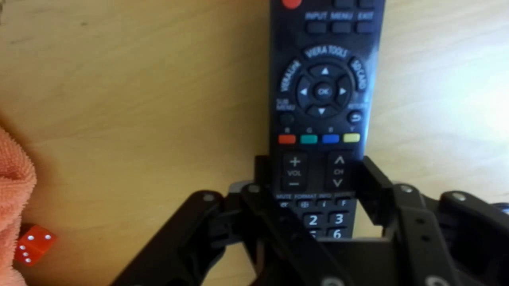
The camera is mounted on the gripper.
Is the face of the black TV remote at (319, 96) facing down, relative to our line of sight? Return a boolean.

true

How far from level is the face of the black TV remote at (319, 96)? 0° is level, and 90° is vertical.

1 deg

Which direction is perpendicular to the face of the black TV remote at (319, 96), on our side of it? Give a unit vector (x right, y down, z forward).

x=0.05, y=0.36, z=-0.93

